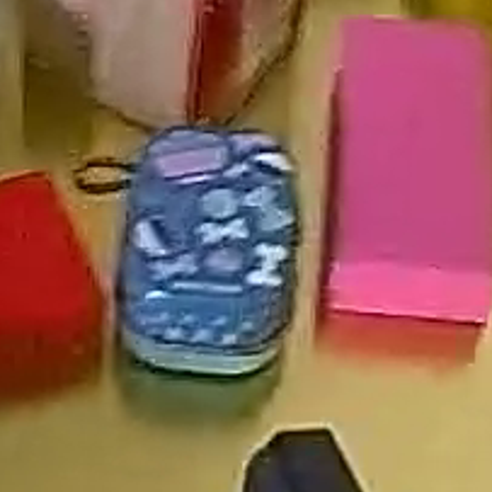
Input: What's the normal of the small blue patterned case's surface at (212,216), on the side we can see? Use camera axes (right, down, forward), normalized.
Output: x=0.07, y=-0.58, z=-0.81
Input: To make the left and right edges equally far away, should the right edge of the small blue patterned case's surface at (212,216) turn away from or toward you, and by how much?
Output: turn it toward me by 4°
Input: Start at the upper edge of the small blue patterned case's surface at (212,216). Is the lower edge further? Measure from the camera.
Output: no
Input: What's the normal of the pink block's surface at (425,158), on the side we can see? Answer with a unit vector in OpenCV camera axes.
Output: x=0.05, y=-0.57, z=-0.82
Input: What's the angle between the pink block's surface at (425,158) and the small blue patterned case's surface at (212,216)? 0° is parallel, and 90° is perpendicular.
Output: 1°
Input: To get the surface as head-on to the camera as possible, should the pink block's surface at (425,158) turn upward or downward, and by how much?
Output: turn it down by 39°
